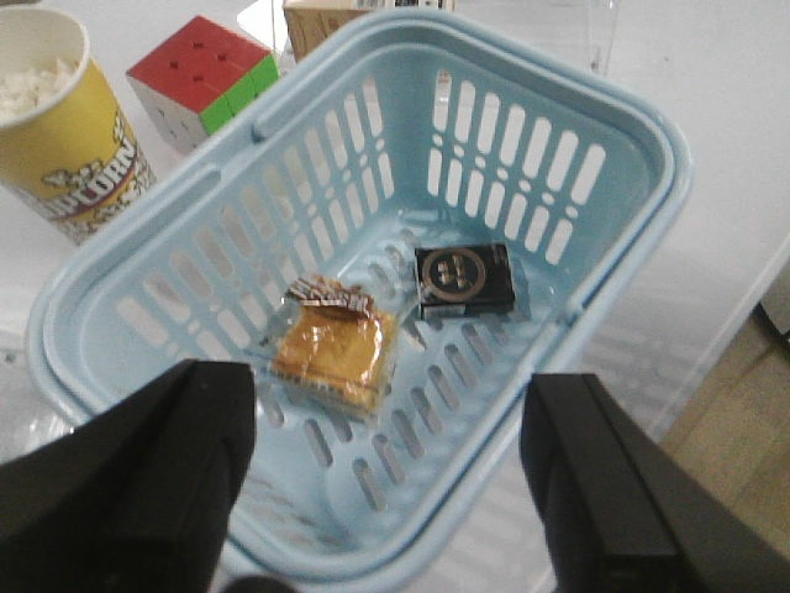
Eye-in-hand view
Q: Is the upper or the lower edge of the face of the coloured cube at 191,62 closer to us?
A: The lower edge
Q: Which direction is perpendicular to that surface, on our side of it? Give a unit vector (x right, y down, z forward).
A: [-0.05, -0.44, -0.90]
